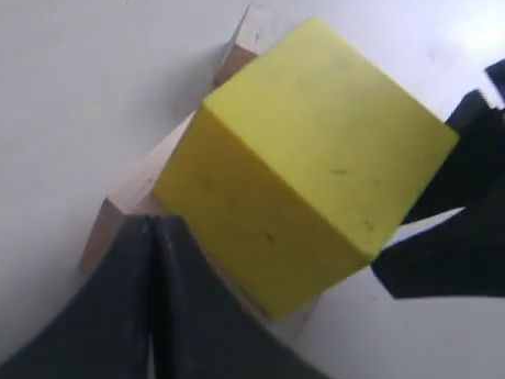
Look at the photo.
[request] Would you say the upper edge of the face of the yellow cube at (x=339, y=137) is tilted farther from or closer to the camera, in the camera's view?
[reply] Farther
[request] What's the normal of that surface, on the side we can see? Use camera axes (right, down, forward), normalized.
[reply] (0.38, -0.42, -0.82)
